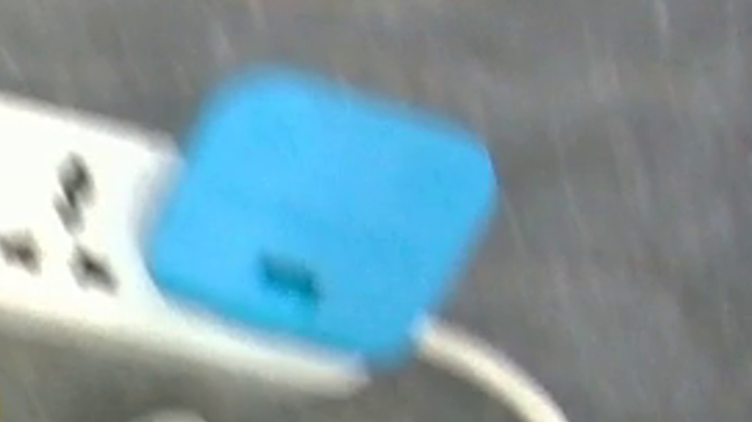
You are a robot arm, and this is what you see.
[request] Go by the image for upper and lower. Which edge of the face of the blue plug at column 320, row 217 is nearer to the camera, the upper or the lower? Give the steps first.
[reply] Normal (right, down, forward): x=0.27, y=0.19, z=-0.94
Result: The upper edge
